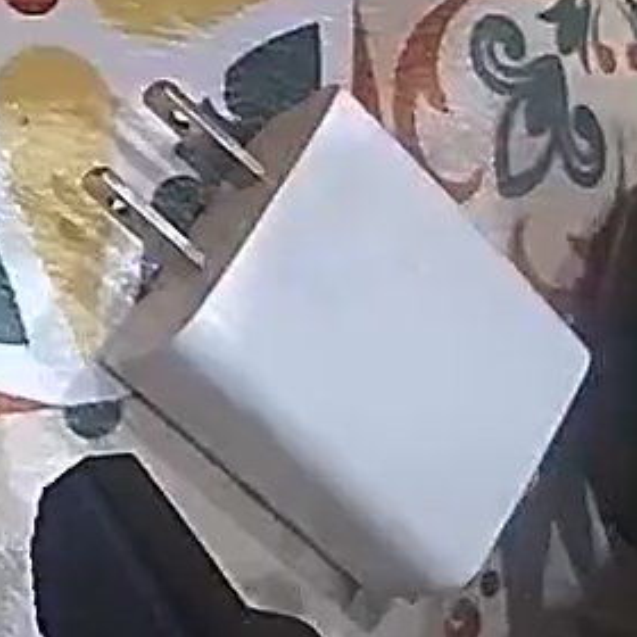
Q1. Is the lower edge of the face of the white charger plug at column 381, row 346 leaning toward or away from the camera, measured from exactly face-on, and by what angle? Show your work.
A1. Normal (right, down, forward): (0.50, -0.10, -0.86)
Result: Toward by 6 degrees

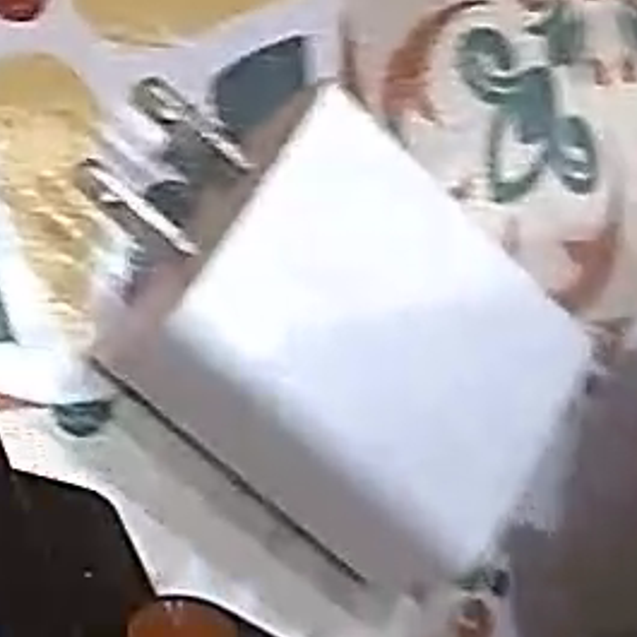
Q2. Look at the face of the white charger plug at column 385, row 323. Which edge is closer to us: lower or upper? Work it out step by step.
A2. Normal (right, down, forward): (0.50, -0.18, -0.85)
Result: Lower

